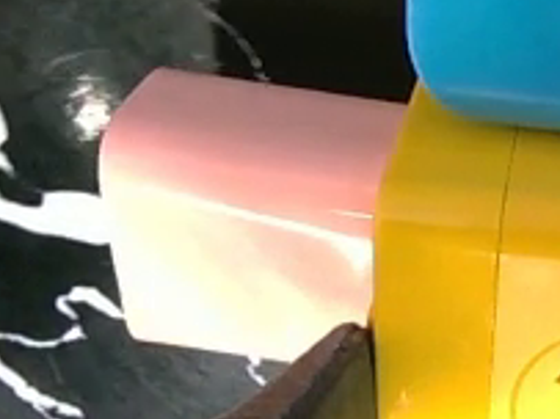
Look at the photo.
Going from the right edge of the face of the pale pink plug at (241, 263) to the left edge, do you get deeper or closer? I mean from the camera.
deeper
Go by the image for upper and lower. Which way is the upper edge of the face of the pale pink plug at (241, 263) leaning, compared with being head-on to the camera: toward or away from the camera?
toward
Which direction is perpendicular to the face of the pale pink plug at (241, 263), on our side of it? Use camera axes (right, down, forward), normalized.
[-0.38, 0.56, -0.74]
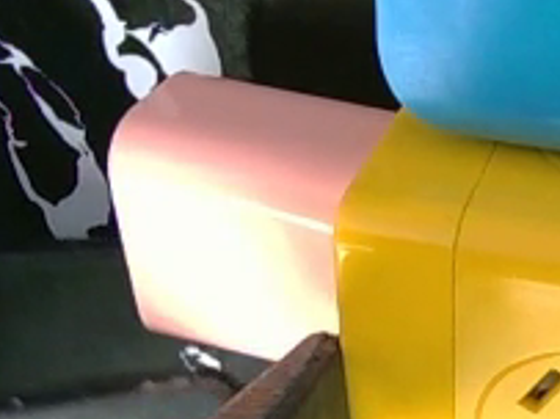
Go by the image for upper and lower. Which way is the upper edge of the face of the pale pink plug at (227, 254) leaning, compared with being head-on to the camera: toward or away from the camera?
toward
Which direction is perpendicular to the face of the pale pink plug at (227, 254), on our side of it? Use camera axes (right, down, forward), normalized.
[-0.45, 0.49, -0.75]
